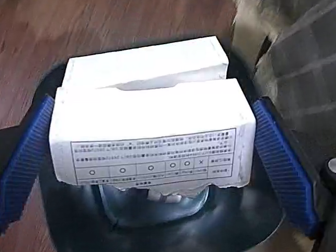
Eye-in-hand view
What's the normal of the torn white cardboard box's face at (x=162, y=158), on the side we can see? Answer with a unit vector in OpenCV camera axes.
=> (0.16, 0.46, -0.87)
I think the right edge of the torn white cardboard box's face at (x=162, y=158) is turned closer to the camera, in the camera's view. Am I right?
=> no
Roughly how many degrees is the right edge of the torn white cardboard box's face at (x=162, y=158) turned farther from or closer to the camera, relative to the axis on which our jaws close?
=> farther by 6°
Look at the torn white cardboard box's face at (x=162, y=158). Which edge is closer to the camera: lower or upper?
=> upper
